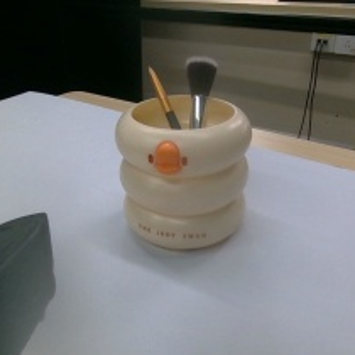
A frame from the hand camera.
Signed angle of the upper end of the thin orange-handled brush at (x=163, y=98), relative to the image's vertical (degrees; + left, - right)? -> 24
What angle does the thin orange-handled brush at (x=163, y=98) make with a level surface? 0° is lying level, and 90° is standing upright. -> 49 deg
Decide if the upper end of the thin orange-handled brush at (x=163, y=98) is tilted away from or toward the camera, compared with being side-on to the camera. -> Away from the camera
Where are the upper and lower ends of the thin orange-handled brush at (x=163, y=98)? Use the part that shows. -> (x=149, y=66) and (x=176, y=129)
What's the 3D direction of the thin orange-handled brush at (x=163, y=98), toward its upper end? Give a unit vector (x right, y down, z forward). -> x=-0.40, y=-0.91, z=0.11
